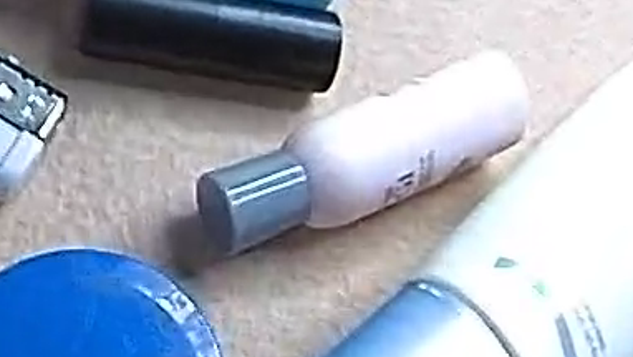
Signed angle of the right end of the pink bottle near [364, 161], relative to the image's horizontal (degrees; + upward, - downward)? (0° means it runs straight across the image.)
23
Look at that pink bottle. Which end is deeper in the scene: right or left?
right
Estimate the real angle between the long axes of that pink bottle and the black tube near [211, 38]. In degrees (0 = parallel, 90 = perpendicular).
30 degrees
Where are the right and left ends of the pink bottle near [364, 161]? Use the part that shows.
[525, 87] and [199, 227]
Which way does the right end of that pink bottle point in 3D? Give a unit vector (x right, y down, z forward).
(0.85, -0.31, 0.43)
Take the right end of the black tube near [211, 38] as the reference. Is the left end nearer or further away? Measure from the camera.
nearer
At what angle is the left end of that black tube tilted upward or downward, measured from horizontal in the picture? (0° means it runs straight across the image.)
up by 12 degrees
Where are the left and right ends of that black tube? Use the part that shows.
[81, 11] and [339, 66]
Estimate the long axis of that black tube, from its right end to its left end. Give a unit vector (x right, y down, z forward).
(-0.92, -0.19, -0.34)
